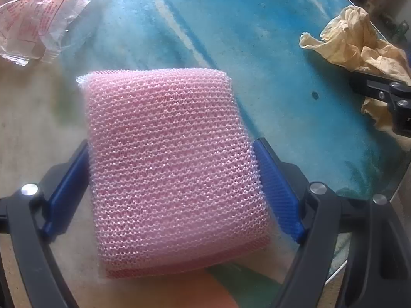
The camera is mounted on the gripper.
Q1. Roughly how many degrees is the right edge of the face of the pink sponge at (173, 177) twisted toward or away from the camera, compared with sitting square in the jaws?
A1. 6 degrees away from the camera.

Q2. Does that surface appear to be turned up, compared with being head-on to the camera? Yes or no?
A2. Yes.

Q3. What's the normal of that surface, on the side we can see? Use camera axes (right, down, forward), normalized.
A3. x=0.23, y=-0.28, z=-0.93

